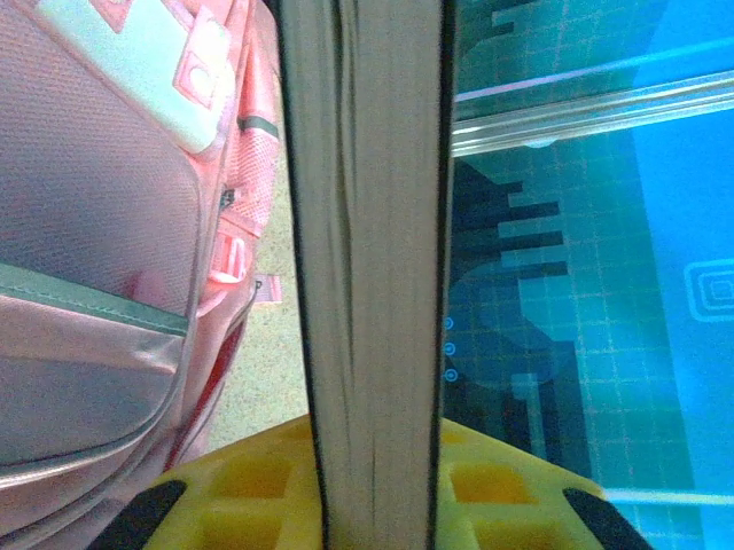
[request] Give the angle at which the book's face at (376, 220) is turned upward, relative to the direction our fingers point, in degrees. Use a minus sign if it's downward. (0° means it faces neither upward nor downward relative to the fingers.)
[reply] 17
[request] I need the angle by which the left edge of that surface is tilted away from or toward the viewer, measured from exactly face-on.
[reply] away by 6 degrees
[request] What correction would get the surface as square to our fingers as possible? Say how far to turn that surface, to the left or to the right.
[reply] turn it right by 7 degrees
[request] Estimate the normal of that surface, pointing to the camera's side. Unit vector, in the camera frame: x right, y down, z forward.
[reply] (-0.13, 0.18, -0.97)
